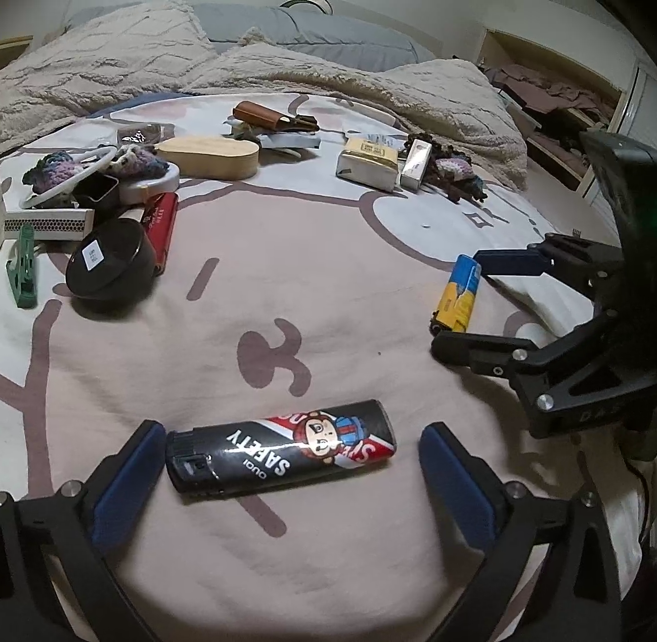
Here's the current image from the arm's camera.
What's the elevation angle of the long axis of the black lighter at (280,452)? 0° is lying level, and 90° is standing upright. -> 1°
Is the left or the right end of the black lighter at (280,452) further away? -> Right
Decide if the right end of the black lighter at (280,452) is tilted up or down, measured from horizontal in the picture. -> Up
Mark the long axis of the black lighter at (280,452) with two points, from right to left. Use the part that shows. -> (392,427) and (166,467)
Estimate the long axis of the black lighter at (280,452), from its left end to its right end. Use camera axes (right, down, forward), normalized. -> x=0.93, y=-0.10, z=0.34
